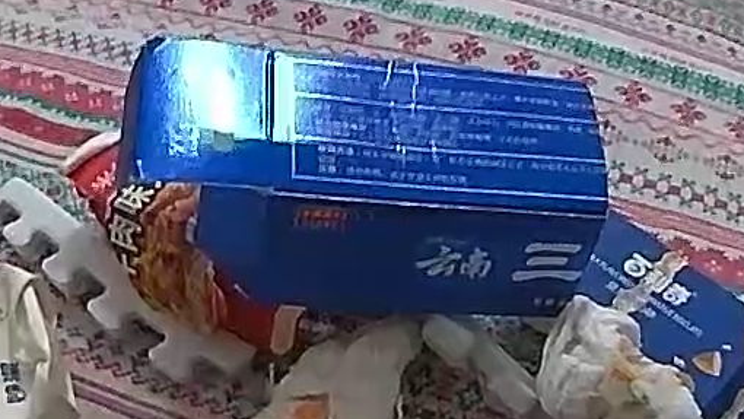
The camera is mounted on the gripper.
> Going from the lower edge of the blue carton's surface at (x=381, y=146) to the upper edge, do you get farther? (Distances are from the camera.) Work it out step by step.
Normal (right, down, forward): x=0.24, y=-0.47, z=-0.85
Result: yep
